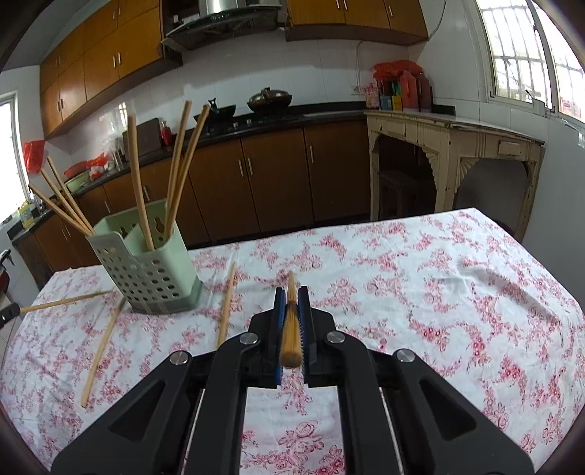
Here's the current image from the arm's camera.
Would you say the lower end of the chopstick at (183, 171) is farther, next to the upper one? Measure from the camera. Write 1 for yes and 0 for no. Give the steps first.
Ends: lower (166, 241); upper (208, 104)
Axis, upper to lower (right, down, forward): [-0.41, 0.85, 0.33]
Result: 1
